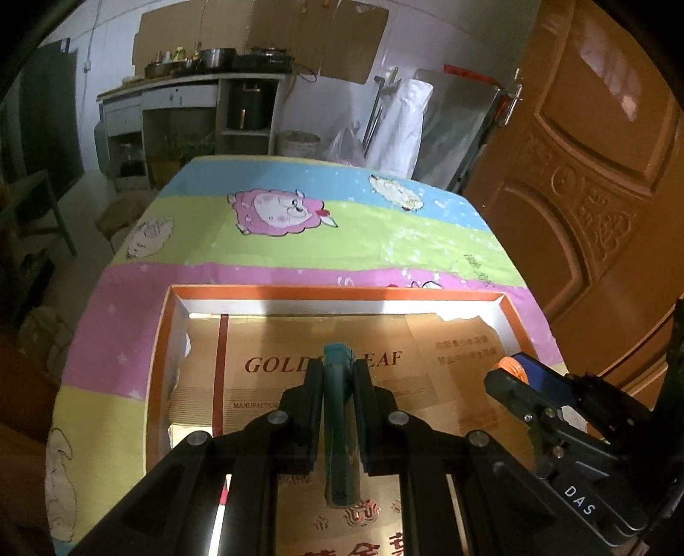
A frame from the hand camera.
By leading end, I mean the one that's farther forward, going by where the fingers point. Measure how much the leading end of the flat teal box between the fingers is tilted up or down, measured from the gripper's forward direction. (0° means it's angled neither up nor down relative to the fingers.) Up by 44 deg.
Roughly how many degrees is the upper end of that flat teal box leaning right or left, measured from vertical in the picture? Left by 3 deg.
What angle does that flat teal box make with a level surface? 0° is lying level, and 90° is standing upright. 9 deg.
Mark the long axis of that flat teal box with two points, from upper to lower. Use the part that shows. (x=337, y=343) and (x=344, y=508)
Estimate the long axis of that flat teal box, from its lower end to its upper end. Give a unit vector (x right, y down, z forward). x=-0.05, y=-0.82, z=0.57
